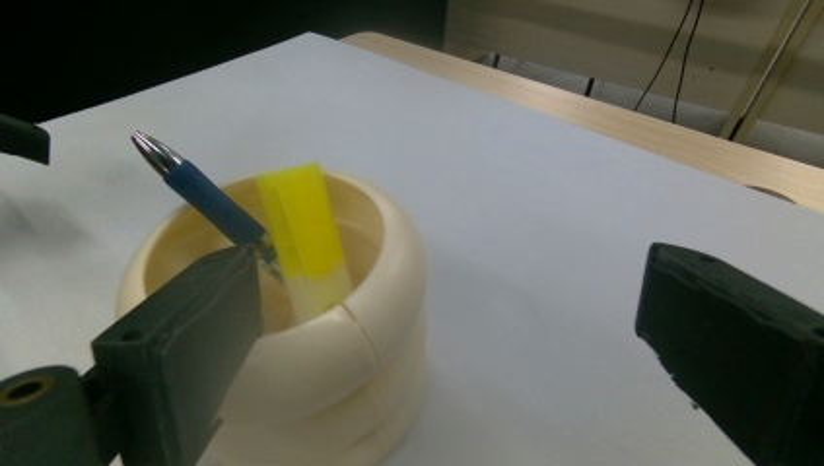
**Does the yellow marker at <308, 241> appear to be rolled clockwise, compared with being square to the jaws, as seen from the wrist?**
No

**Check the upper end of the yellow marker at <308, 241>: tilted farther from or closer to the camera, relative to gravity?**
Farther from the camera

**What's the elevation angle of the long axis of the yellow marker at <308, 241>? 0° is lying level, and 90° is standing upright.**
51 degrees

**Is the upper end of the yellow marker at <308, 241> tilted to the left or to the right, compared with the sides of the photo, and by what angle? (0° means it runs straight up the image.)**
To the left by 16 degrees

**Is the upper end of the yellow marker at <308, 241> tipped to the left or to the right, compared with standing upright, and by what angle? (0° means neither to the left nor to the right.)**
0 degrees

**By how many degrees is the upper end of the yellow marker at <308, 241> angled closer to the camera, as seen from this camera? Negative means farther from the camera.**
4

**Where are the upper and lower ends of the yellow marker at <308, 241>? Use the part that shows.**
<286, 169> and <329, 313>

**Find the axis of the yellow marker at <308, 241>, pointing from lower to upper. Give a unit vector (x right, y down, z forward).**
x=-0.26, y=-0.96, z=-0.11

